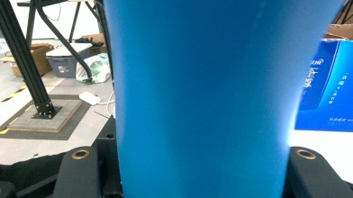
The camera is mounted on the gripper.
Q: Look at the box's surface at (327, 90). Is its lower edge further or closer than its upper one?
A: Further.
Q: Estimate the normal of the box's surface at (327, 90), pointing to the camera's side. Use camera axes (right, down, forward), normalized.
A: [-0.05, 0.53, -0.85]
